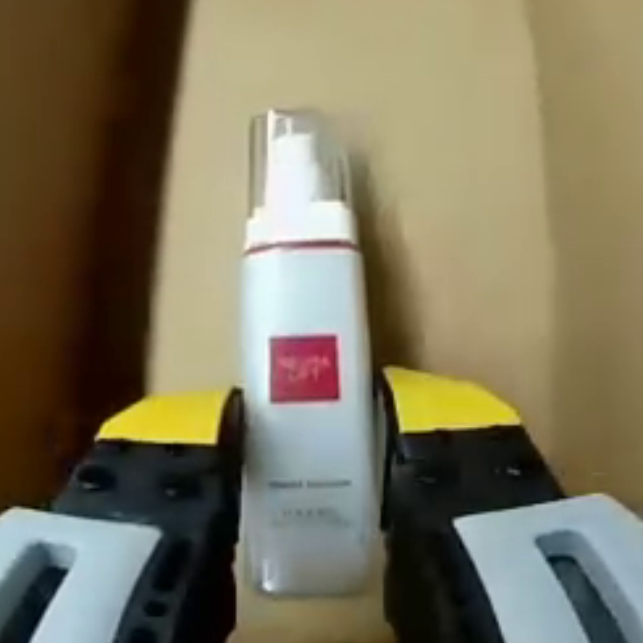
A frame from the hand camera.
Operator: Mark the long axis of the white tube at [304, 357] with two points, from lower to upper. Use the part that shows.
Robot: [313, 595] and [294, 112]
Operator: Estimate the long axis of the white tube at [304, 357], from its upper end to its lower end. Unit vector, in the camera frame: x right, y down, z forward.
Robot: x=0.05, y=0.97, z=-0.25
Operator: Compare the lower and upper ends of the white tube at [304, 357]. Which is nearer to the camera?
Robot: the lower end
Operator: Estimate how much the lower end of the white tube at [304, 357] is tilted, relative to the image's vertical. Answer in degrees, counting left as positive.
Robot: -2
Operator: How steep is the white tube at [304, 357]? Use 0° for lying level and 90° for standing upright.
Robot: 12 deg
